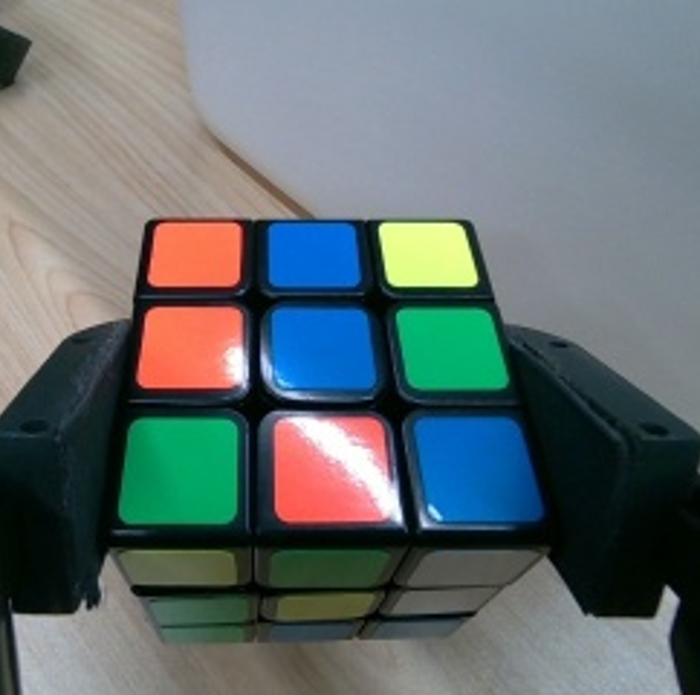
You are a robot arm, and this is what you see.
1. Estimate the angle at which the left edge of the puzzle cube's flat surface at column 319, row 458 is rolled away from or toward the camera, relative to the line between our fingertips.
1° away from the camera
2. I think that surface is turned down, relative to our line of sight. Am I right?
nope
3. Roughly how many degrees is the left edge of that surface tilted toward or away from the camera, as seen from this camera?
5° toward the camera
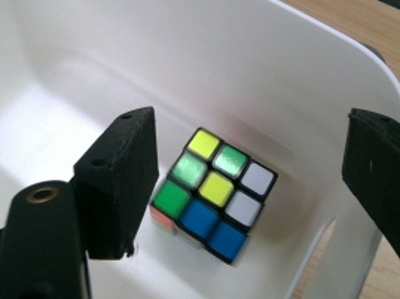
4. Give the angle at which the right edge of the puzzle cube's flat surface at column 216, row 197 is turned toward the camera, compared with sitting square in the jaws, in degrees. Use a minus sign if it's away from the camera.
0
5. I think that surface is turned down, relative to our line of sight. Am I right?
nope
